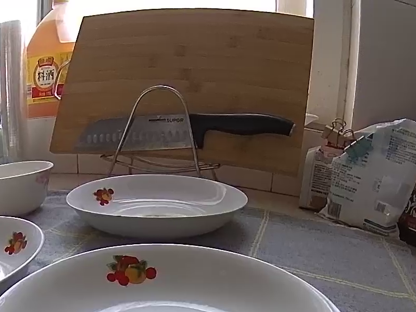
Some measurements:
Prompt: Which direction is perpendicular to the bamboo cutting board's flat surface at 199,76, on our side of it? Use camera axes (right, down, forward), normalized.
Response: x=-0.19, y=-0.27, z=-0.94

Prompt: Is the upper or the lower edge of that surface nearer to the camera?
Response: lower

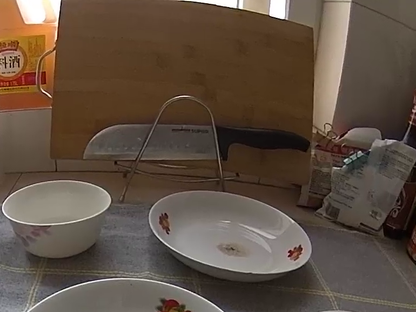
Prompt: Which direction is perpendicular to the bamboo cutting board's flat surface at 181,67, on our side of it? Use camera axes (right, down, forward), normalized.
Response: x=0.18, y=-0.06, z=-0.98

